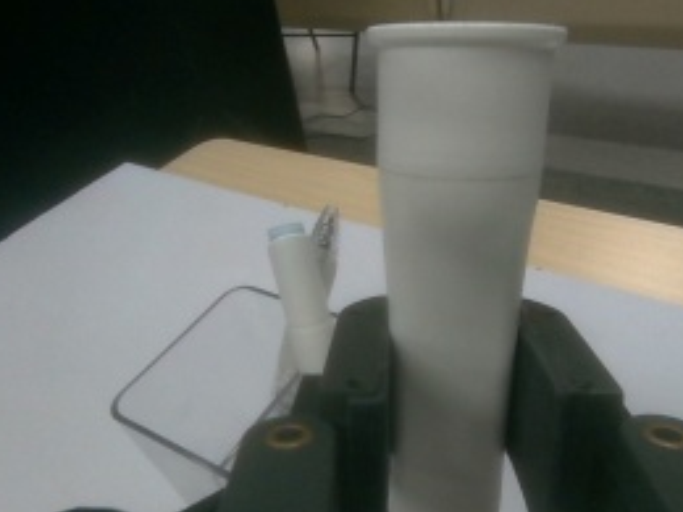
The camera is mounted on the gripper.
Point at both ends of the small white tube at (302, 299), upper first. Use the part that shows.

(287, 224) and (316, 374)

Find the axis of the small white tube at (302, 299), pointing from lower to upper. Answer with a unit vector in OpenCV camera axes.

[-0.15, -0.95, -0.28]

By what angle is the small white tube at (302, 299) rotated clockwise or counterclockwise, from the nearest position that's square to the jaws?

Counterclockwise by 7 degrees

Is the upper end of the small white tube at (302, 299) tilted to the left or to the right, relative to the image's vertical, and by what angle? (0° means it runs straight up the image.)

To the left by 11 degrees

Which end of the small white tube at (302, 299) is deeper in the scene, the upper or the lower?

The lower end

